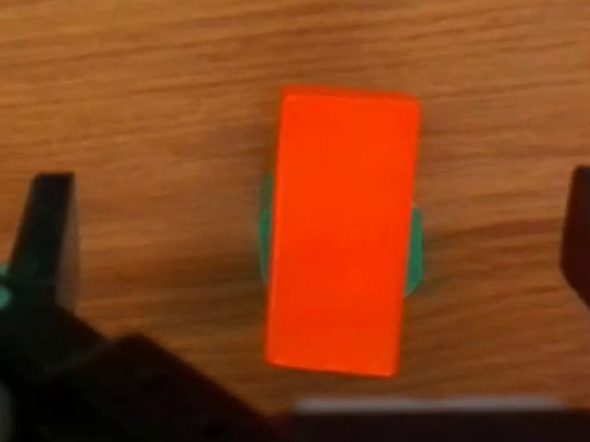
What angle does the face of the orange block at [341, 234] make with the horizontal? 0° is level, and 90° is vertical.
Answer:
3°
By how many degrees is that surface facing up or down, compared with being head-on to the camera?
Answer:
17° down
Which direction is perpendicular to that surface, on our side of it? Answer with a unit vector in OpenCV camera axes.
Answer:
(-0.04, 0.28, -0.96)
